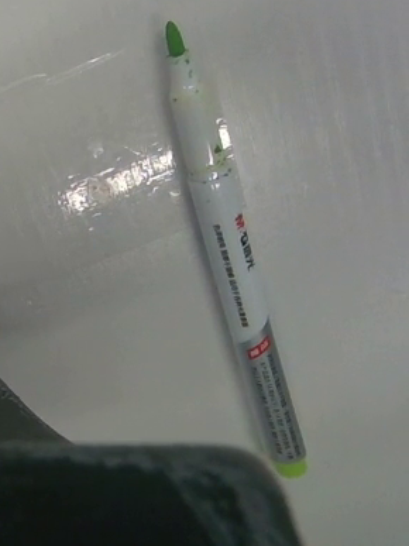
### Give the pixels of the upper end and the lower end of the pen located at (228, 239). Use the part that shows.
(168, 23) and (290, 476)

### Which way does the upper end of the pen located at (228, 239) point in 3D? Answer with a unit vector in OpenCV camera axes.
x=-0.21, y=-0.83, z=-0.52

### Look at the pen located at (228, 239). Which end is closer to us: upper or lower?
upper

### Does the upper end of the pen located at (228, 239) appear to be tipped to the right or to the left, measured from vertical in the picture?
left

